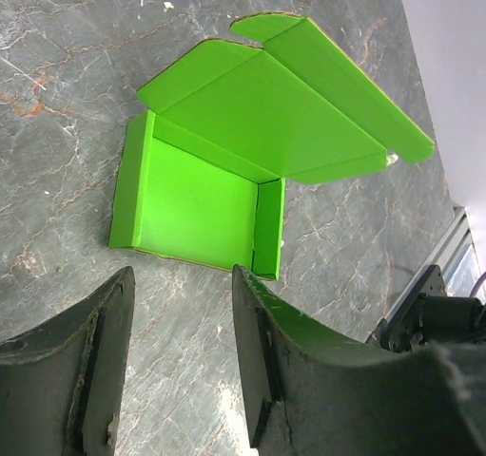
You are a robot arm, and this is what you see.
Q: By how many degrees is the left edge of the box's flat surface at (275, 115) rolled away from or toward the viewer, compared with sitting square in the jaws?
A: 8 degrees away from the viewer
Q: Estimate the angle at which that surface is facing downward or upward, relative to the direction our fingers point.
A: 27 degrees downward
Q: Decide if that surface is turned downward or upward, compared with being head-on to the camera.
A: downward
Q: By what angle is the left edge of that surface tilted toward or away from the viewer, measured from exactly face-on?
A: 5 degrees away from the viewer
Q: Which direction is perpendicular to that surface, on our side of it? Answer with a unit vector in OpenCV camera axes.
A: (-0.09, 0.97, -0.24)
